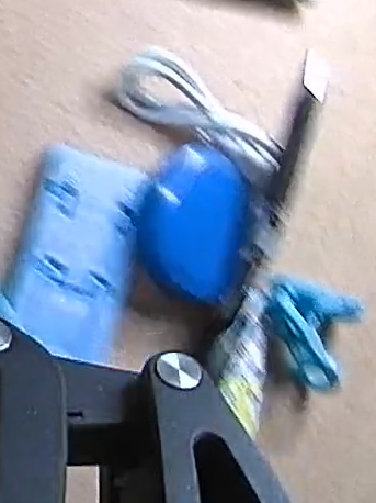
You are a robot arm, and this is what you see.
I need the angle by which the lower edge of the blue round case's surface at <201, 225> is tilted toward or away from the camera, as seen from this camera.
9 degrees toward the camera
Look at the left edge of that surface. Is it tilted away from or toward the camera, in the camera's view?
Toward the camera
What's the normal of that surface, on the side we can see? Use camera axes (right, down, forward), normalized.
[0.58, -0.09, -0.81]
